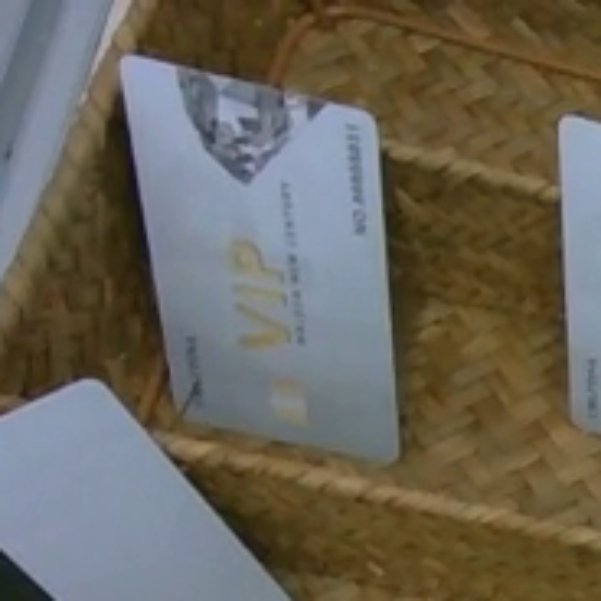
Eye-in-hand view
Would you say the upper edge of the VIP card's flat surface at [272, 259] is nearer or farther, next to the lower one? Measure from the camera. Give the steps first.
Normal (right, down, forward): x=-0.45, y=0.29, z=-0.84
Result: Nearer

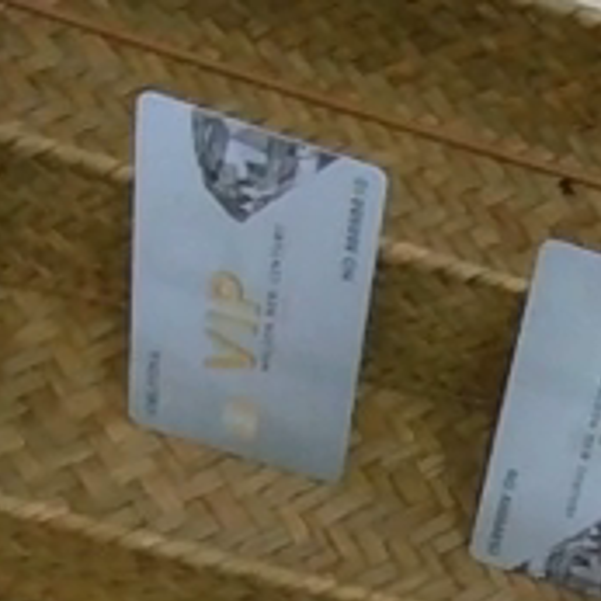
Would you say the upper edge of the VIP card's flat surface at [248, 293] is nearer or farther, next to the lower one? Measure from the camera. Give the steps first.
Normal (right, down, forward): x=-0.30, y=0.46, z=-0.83
Result: Nearer

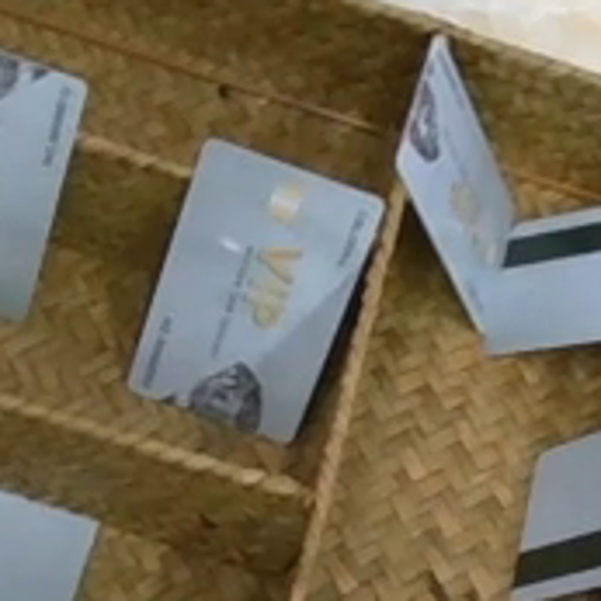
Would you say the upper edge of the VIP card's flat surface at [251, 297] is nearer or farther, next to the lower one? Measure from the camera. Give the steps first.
Normal (right, down, forward): x=-0.12, y=0.39, z=-0.91
Result: Nearer

